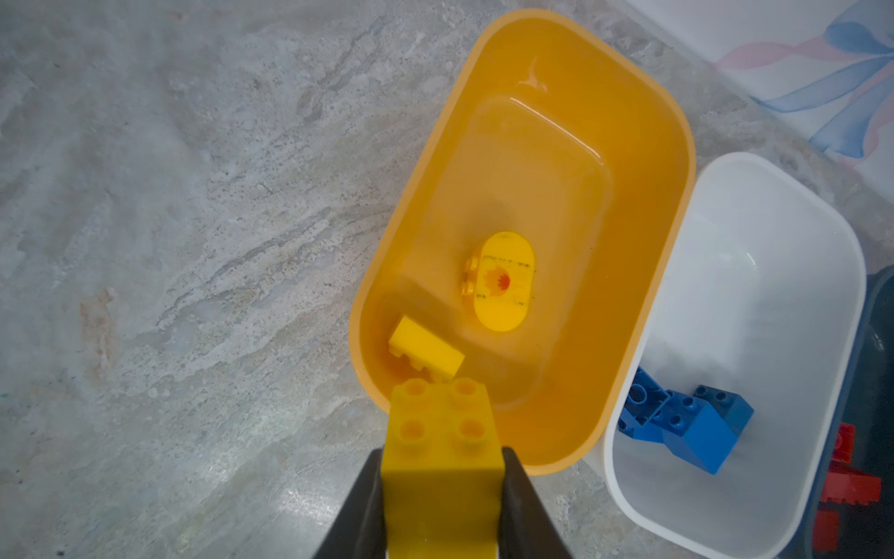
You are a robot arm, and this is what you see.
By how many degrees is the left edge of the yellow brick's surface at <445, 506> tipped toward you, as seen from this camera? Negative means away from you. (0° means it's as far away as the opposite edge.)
3

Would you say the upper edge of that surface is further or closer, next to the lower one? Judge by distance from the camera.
Closer

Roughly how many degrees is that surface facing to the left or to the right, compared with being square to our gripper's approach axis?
0 degrees

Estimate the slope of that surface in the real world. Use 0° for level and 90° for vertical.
17 degrees

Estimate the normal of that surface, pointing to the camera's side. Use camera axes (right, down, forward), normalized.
x=0.04, y=0.20, z=-0.98

